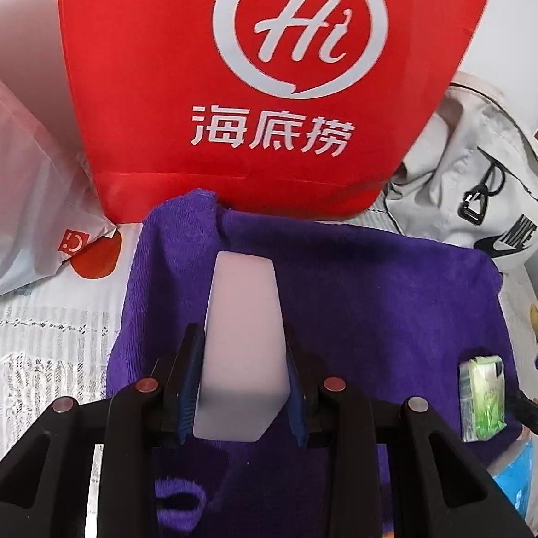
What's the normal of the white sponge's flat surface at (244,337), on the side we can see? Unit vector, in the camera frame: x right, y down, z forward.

(0.19, -0.68, -0.71)

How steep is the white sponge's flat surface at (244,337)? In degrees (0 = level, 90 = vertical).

14 degrees.

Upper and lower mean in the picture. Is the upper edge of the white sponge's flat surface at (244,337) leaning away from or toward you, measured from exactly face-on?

Away from me.

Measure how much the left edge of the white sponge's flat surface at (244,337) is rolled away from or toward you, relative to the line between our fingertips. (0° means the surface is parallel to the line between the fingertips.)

6 degrees toward me.

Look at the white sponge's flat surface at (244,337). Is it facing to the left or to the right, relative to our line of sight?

To the right.

